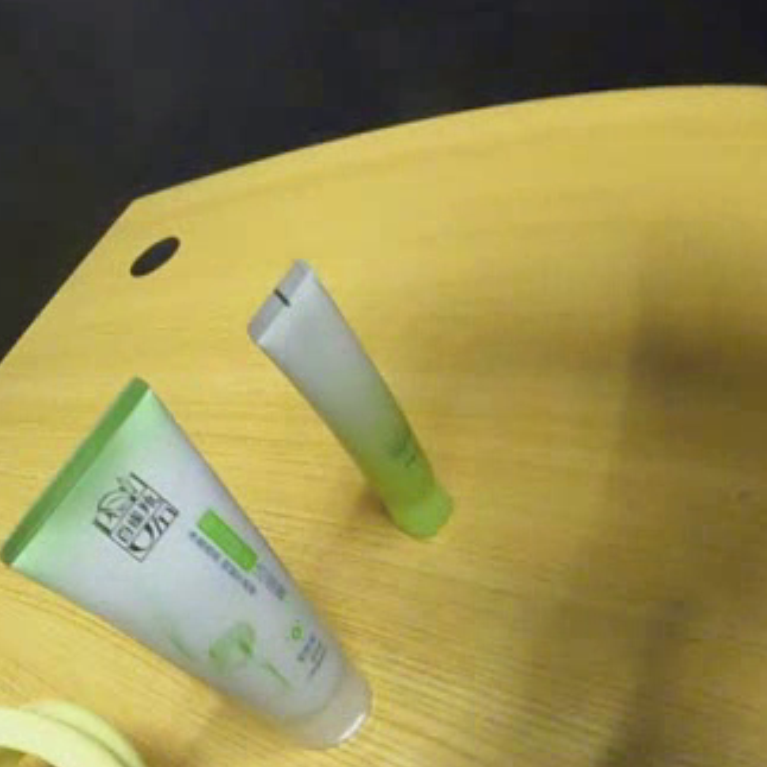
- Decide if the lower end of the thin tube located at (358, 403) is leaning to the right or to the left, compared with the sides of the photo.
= right
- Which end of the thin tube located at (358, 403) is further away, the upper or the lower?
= lower
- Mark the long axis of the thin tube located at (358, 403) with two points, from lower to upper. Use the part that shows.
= (441, 531) and (263, 282)
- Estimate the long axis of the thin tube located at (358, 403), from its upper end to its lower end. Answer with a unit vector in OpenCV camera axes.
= [0.35, 0.60, 0.72]
